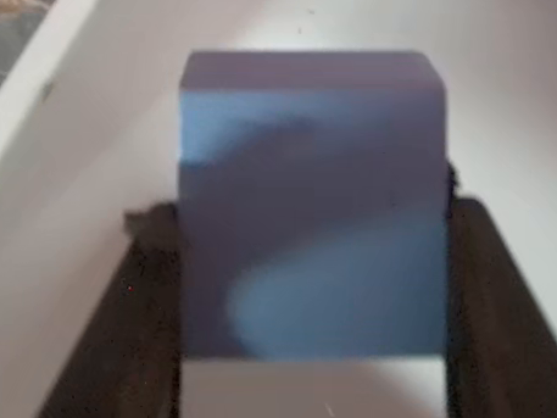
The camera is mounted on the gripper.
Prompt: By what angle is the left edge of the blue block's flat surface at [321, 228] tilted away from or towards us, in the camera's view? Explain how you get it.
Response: Normal (right, down, forward): [-0.05, 0.29, -0.96]
Result: 0°

